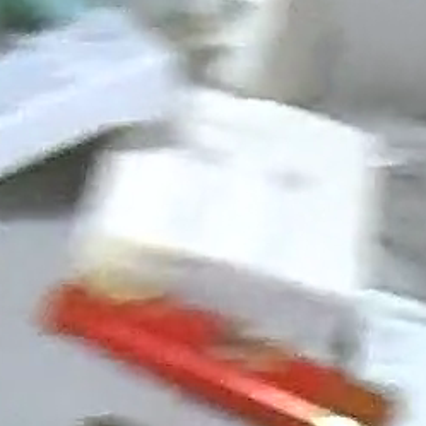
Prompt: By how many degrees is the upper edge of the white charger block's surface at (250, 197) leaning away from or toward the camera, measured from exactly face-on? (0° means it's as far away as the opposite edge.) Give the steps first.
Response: Normal (right, down, forward): (0.26, -0.71, -0.65)
Result: 49° away

